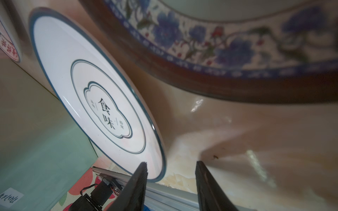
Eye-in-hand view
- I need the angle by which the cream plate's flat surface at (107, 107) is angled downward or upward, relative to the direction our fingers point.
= 10 degrees down
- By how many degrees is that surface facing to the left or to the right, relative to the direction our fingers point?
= 31 degrees left
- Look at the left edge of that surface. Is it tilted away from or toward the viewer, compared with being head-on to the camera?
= Away
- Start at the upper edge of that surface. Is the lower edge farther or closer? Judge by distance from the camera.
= Farther
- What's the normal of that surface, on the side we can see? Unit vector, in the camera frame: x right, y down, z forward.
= x=-0.51, y=0.54, z=-0.67
